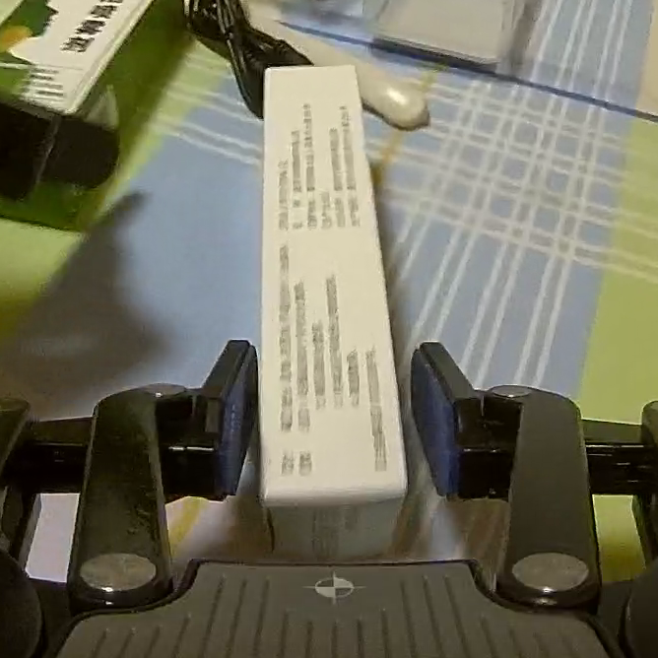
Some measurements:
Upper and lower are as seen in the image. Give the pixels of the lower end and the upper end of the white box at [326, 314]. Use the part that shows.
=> [339, 561] and [314, 66]
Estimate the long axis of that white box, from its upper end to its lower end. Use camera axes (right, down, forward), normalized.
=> (0.04, 0.85, -0.53)
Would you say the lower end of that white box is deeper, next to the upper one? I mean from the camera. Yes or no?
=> no
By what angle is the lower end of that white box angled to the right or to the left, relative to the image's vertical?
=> 3 degrees right
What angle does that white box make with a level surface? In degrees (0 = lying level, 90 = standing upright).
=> 1 degree
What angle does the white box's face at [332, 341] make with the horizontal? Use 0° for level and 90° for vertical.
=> 1 degree
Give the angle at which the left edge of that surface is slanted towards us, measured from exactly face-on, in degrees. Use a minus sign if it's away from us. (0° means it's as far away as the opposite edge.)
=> -1
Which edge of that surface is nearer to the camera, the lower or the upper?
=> lower
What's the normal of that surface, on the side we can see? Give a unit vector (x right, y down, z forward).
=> (-0.02, -0.52, -0.85)
